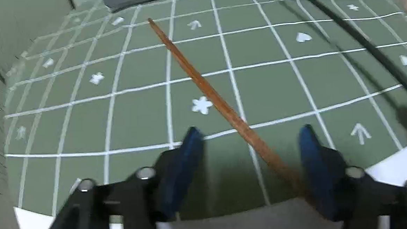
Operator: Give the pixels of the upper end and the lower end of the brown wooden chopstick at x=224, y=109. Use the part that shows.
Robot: x=148, y=18 and x=306, y=193
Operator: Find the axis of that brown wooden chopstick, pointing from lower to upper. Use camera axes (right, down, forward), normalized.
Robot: [-0.52, -0.66, 0.54]
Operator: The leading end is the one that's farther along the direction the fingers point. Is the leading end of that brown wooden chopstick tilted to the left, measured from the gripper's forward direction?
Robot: Yes.
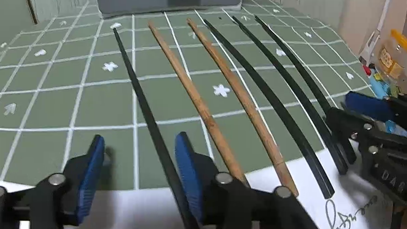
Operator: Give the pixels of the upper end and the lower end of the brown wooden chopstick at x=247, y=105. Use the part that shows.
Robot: x=187, y=19 and x=293, y=198
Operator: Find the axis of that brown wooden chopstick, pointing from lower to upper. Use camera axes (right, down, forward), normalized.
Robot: [-0.32, -0.75, 0.58]
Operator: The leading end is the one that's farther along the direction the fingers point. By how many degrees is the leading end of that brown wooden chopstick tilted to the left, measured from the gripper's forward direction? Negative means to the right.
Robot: 7
